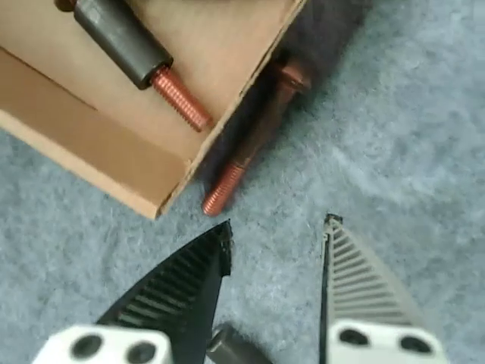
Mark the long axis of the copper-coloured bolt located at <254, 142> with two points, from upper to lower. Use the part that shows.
<304, 64> and <206, 214>
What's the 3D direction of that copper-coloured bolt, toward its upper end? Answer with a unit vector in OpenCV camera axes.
x=0.53, y=-0.78, z=-0.35
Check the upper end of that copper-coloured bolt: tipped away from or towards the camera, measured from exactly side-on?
Towards.
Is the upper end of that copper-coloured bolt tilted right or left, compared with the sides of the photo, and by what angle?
Right by 33°.
